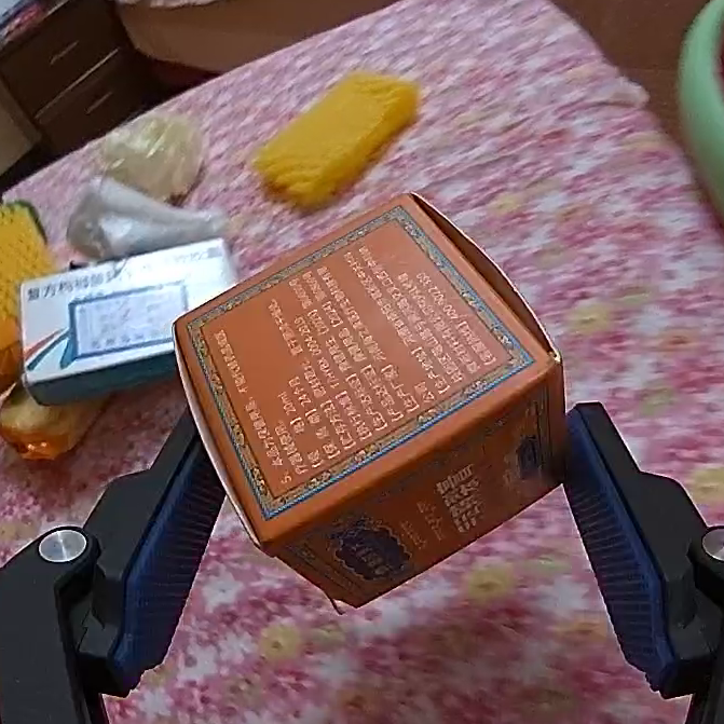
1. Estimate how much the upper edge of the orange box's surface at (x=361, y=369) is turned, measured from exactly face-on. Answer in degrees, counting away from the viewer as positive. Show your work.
Normal (right, down, forward): [-0.20, -0.51, -0.84]
Result: 31
